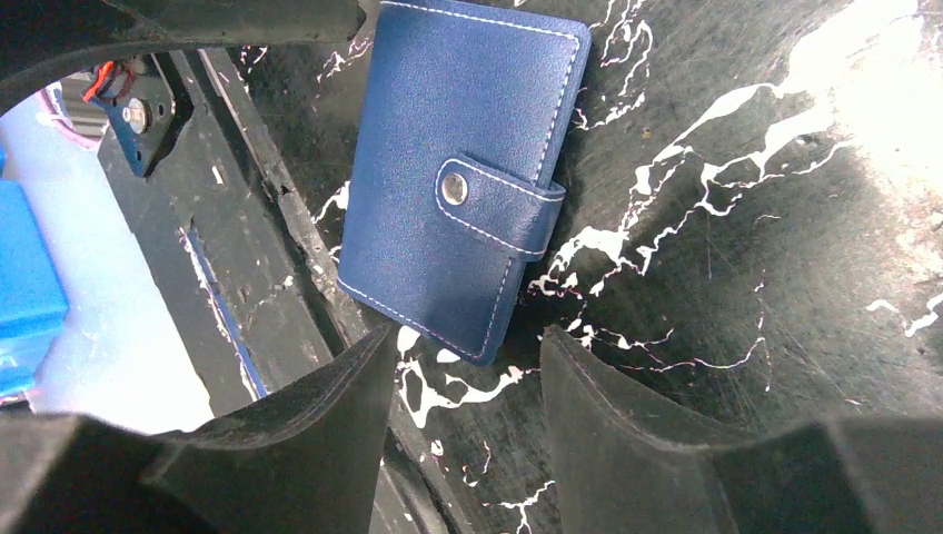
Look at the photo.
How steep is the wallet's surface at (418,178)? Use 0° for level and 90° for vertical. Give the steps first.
Normal (right, down, forward): (-0.55, 0.15, -0.82)
Up: (-0.55, 0.15, -0.82)
Result: 0 degrees
